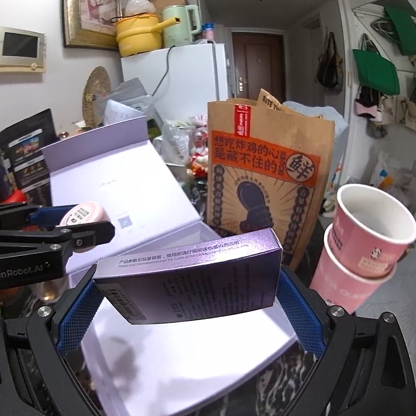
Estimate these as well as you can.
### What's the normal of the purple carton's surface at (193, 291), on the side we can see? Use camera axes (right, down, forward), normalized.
x=0.10, y=0.53, z=-0.84

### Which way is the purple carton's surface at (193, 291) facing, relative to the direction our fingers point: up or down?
down

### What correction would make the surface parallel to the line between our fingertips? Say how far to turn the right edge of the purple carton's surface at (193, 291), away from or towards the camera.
turn it towards the camera by 2°

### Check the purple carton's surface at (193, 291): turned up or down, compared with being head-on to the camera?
down

